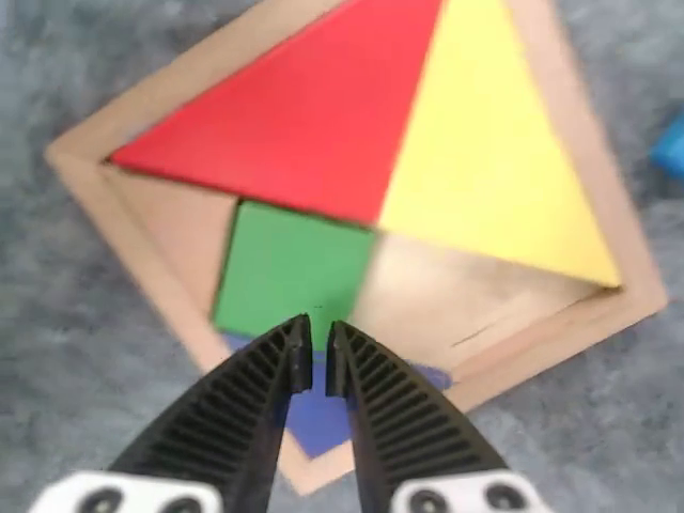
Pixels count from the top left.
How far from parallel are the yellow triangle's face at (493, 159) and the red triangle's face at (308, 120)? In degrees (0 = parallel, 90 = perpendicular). 1°.
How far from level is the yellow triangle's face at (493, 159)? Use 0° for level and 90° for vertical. 1°.
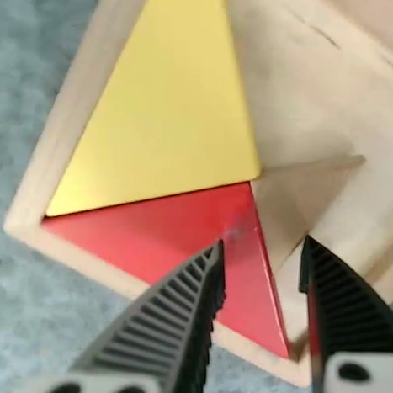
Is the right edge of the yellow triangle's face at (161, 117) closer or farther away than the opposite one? Closer.
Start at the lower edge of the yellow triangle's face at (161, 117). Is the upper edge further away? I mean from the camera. No.
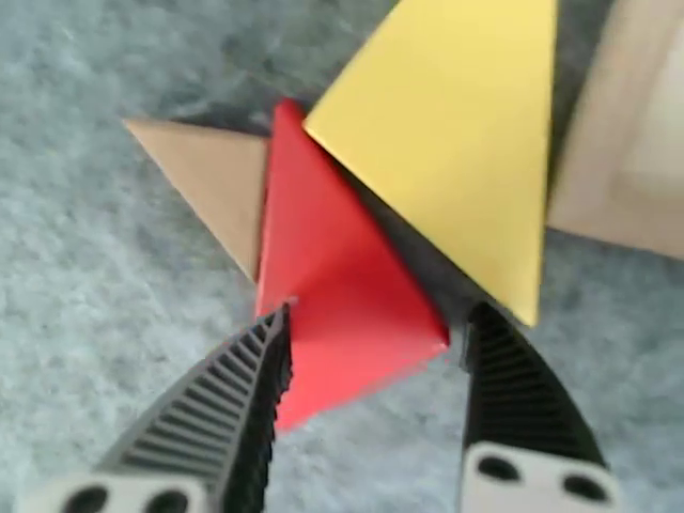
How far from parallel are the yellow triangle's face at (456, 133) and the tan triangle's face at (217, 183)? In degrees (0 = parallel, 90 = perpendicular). 2°.
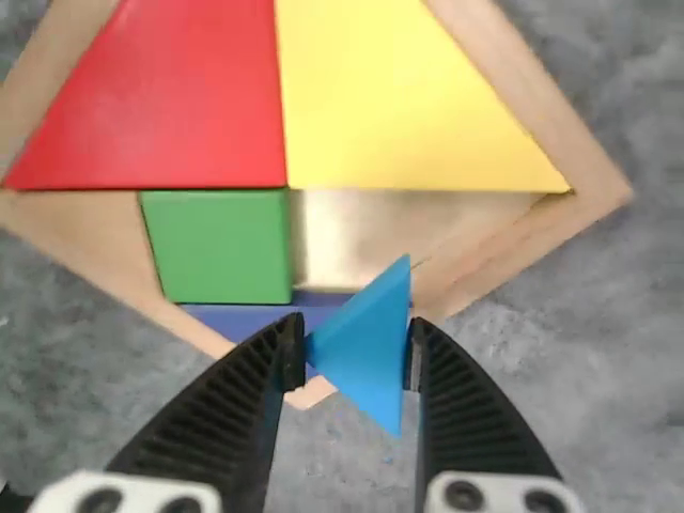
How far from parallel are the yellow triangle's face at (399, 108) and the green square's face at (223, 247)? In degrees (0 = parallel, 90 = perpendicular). 1°.
